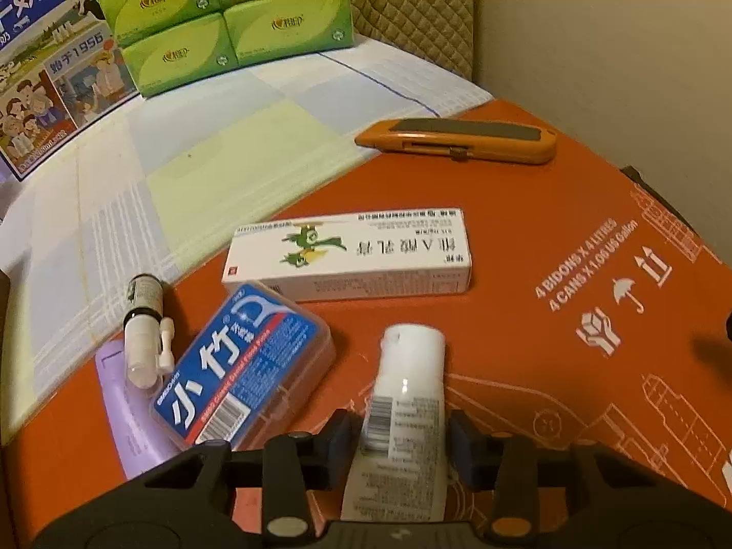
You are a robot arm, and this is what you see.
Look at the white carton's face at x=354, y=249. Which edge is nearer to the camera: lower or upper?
Lower.
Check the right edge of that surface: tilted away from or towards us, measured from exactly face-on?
Towards.
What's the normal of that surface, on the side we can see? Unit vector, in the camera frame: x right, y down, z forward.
[-0.11, -0.57, -0.82]
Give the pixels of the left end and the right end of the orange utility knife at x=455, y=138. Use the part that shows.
x=355, y=135 and x=555, y=150
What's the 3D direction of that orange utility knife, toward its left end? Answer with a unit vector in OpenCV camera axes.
[-0.98, -0.07, 0.20]
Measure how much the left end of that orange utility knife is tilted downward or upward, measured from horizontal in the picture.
Up by 4°.
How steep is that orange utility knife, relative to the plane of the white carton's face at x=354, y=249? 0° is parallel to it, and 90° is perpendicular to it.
1°.
